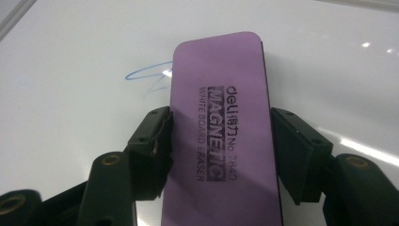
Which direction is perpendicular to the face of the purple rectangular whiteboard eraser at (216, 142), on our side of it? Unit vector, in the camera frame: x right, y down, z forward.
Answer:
[-0.25, -0.32, -0.91]
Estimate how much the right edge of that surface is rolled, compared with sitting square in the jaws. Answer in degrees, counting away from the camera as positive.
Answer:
-15
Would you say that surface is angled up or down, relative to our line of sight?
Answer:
Up
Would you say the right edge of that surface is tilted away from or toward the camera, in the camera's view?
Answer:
Toward the camera
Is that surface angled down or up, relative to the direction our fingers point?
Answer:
Up
